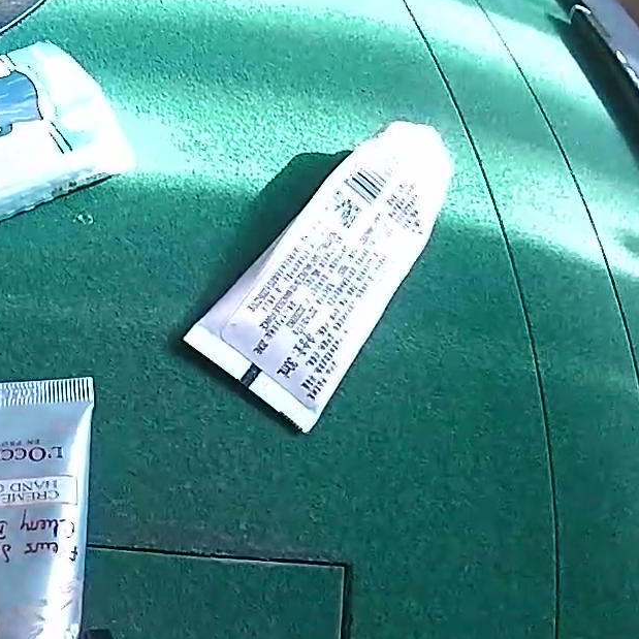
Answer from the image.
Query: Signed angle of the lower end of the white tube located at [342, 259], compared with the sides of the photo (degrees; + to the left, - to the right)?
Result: 35
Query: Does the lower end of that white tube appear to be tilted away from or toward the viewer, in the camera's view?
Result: Toward.
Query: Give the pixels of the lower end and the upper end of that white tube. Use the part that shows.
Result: [246, 391] and [431, 126]
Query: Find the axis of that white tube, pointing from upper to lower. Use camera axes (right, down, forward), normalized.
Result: (-0.55, 0.73, -0.40)
